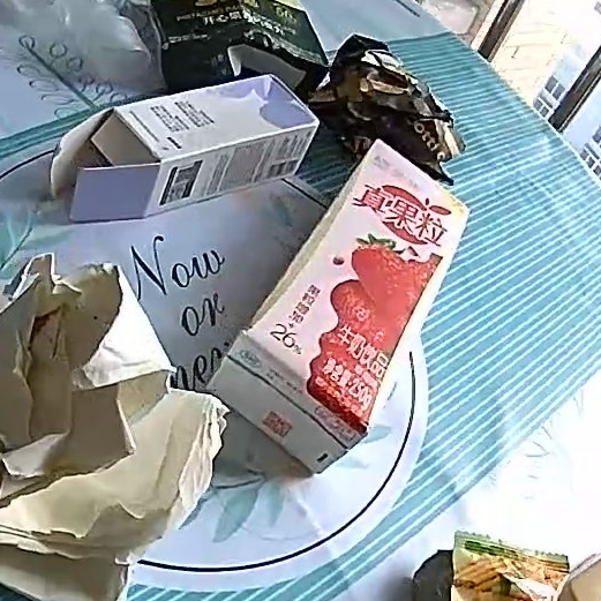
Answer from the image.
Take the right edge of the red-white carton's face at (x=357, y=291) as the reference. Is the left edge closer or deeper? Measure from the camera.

Closer.

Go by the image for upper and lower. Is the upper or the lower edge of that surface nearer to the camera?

The lower edge.

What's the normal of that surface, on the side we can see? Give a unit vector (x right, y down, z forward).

[0.40, -0.54, -0.74]

